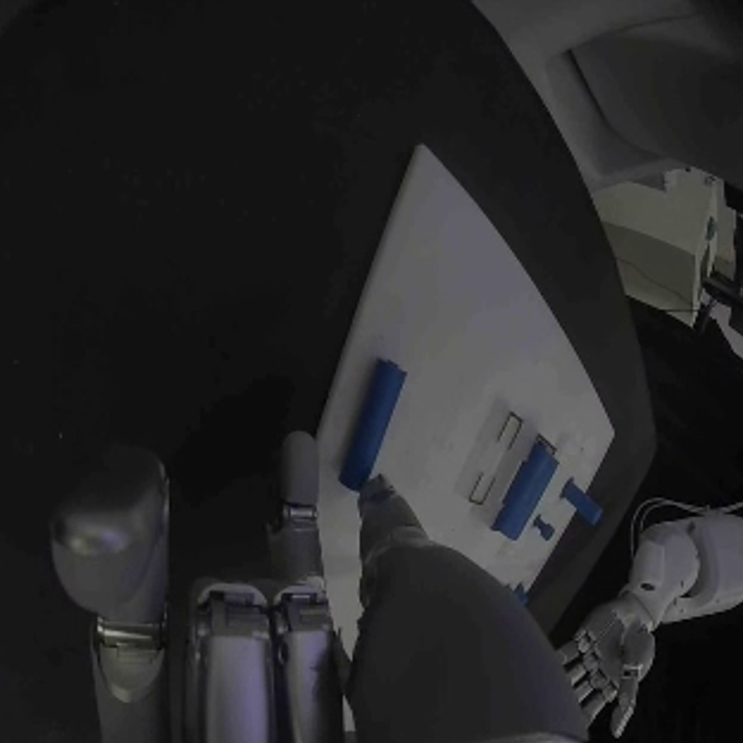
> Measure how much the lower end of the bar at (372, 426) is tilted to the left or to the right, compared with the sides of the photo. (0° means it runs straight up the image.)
20 deg left
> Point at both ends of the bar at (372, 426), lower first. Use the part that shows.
(350, 488) and (394, 363)
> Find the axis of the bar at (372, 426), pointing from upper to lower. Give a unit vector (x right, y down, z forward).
(-0.39, 0.92, 0.00)
